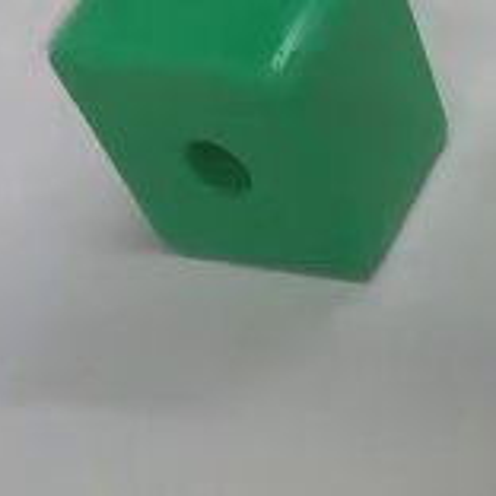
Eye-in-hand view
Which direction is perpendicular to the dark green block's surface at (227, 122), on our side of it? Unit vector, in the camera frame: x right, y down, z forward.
(-0.31, 0.69, -0.66)
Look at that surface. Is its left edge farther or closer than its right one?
farther
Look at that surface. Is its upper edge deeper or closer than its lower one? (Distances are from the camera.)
closer
